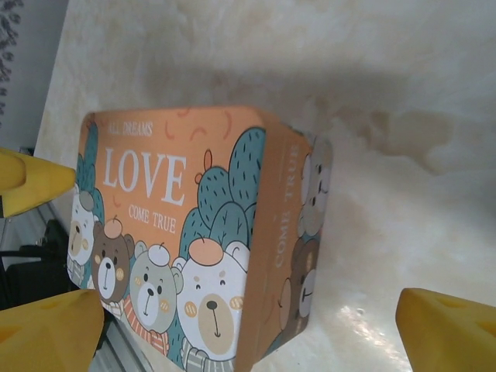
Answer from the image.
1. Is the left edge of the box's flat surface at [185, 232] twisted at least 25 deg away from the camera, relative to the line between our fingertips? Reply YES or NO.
YES
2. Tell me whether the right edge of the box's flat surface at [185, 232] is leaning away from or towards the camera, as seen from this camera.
Towards.
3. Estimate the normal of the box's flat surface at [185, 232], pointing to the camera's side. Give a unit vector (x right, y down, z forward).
(-0.62, -0.05, -0.78)
